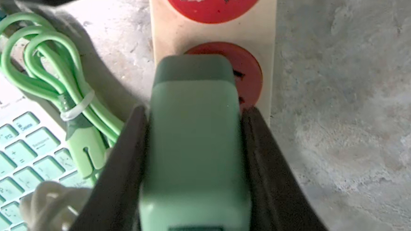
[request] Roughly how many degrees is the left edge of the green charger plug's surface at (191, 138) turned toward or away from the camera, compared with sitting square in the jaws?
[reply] away by 2 degrees
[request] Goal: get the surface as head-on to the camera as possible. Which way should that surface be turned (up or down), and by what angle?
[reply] turn it down by 31 degrees
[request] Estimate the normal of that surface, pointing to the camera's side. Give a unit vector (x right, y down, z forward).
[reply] (0.01, -0.57, -0.82)
